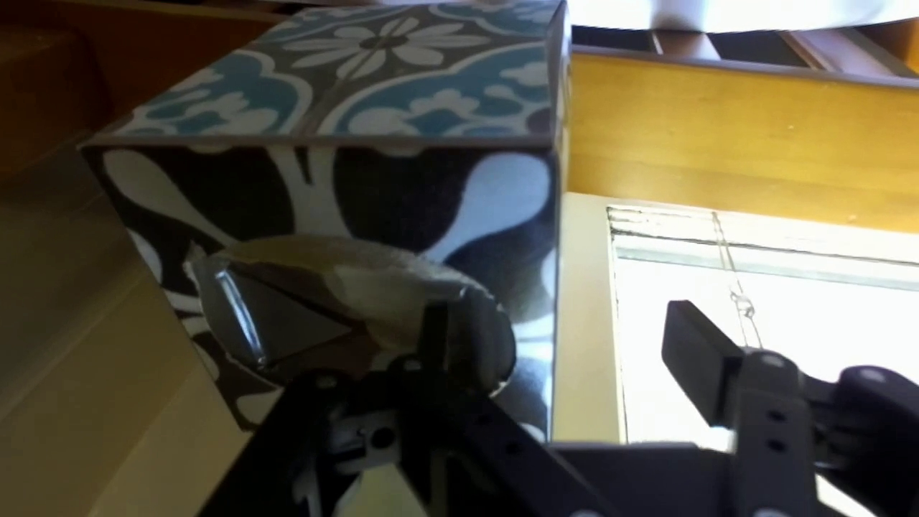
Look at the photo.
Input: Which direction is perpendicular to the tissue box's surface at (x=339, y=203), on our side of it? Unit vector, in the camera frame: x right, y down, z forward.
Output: (-0.18, 0.61, -0.78)
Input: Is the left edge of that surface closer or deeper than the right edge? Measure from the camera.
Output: Deeper.
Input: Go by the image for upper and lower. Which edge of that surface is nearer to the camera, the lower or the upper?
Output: Upper.
